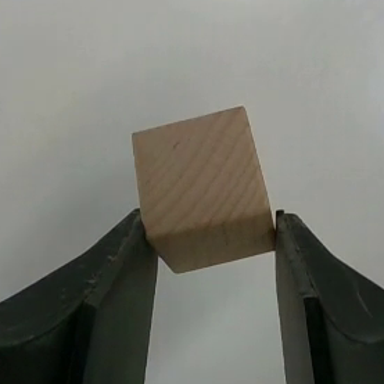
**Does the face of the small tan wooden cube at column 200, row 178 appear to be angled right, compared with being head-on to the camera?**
no

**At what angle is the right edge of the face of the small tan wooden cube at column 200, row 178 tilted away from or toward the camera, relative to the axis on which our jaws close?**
6 deg toward

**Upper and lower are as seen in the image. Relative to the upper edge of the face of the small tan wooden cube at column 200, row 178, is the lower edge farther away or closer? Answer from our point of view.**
closer

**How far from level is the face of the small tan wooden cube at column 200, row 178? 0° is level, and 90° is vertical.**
43 deg

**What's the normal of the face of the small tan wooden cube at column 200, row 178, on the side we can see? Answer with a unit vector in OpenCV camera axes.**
x=-0.18, y=-0.40, z=-0.90

